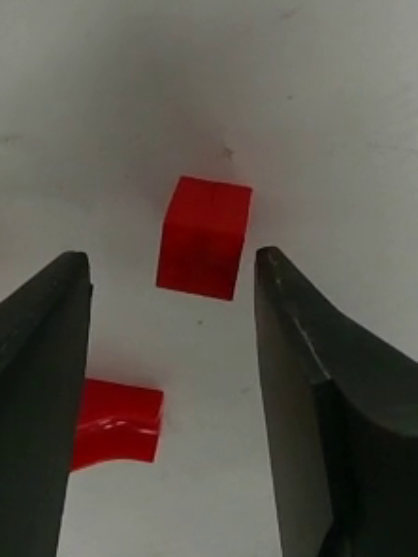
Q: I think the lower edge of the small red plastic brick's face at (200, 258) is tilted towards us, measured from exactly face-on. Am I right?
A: no
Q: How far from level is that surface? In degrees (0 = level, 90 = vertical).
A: 2°
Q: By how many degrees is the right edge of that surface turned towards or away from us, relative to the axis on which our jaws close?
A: towards by 8°
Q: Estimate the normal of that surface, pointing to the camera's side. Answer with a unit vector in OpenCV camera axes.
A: [-0.13, 0.54, -0.83]
